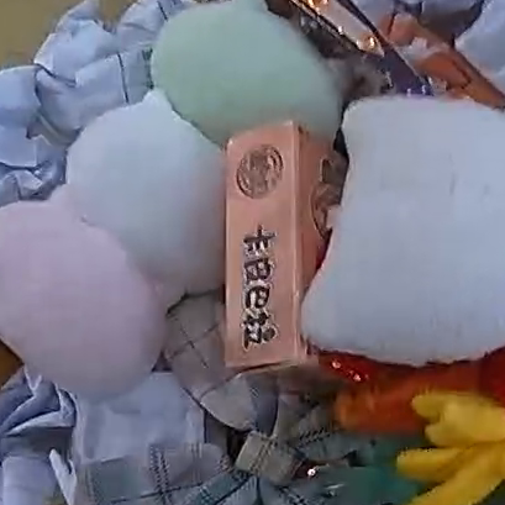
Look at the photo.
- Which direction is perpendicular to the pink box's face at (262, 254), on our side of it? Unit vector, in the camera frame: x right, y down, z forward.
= (-0.50, -0.26, -0.82)
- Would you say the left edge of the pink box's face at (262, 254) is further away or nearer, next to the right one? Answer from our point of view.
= Further away.
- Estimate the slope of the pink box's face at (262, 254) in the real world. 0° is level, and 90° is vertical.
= 8°.
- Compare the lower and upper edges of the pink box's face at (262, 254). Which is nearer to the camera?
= Lower.
